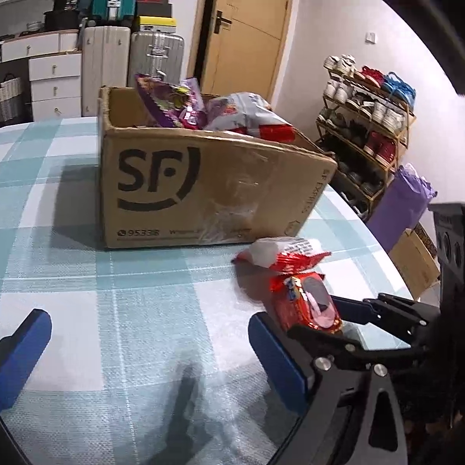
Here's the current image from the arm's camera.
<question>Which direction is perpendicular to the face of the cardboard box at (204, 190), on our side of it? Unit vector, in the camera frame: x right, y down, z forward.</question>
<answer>(0.36, 0.70, -0.61)</answer>
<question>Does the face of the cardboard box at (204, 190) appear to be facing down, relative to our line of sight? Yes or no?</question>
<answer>Yes</answer>
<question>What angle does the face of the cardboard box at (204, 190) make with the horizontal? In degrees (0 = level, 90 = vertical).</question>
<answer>90 degrees</answer>
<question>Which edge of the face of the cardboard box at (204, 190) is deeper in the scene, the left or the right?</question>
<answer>The right edge</answer>
